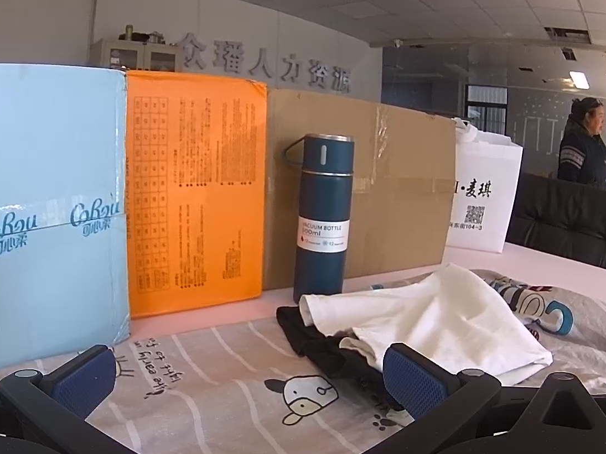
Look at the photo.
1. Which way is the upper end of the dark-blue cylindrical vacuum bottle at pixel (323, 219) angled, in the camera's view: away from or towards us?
Towards us
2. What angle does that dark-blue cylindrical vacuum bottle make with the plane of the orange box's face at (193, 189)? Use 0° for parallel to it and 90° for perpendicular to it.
2 degrees
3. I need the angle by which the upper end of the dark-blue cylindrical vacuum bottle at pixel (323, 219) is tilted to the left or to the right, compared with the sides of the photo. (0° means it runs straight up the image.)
To the right by 5 degrees
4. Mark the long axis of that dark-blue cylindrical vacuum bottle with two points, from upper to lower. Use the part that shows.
(329, 134) and (315, 304)
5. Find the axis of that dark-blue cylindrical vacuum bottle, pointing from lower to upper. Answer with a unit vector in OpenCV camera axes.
(0.07, -0.97, -0.21)
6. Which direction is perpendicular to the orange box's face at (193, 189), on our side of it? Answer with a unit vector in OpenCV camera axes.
(0.59, 0.18, -0.78)
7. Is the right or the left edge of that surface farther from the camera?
The right edge
